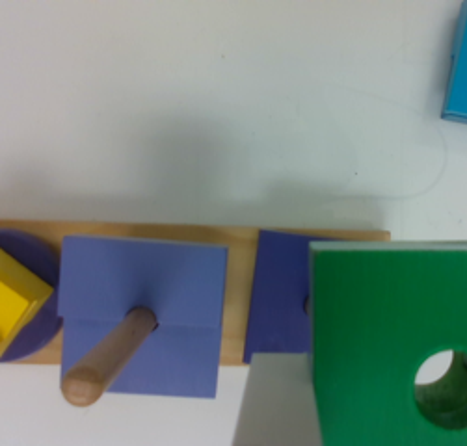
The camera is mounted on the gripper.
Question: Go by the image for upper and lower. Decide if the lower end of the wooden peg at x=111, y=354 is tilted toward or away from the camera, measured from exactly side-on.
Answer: toward

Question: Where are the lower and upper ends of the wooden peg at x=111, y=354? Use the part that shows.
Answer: x=68, y=401 and x=151, y=311

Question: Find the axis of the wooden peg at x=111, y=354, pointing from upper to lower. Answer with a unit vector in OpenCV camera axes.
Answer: (-0.06, 0.07, -1.00)

